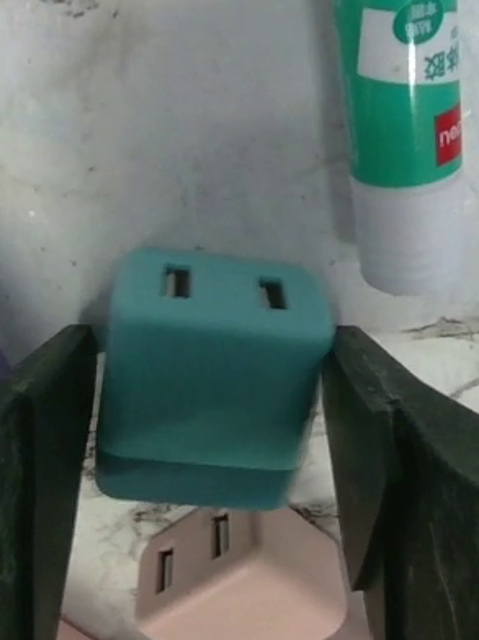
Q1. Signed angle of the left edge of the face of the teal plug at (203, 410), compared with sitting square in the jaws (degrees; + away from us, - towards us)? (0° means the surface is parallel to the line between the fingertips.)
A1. -5

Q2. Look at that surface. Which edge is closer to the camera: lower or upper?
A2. Upper.

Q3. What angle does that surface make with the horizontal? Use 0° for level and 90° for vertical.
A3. 9 degrees.

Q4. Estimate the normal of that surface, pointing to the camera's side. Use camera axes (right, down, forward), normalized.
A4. [0.09, 0.44, -0.89]

